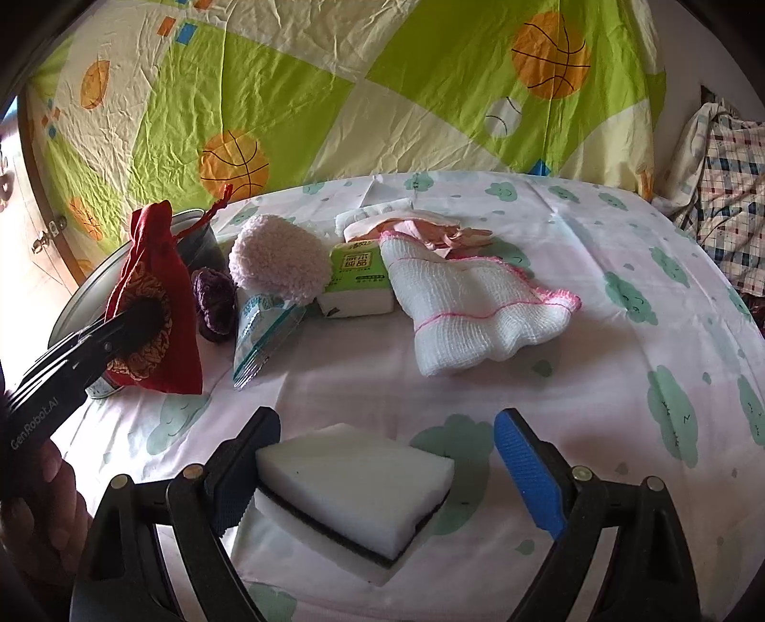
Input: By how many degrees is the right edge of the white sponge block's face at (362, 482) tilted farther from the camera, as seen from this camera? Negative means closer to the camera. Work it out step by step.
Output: Normal (right, down, forward): [0.12, -0.97, -0.21]
Result: 7
